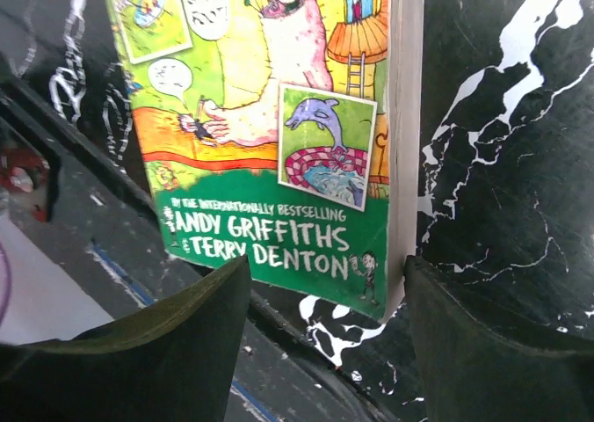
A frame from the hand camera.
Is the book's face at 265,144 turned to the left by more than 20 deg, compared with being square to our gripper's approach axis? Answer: Yes.
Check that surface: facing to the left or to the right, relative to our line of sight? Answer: Left.
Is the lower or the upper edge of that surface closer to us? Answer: Upper.
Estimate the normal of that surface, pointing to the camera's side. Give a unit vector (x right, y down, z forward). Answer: [-0.54, 0.34, -0.77]
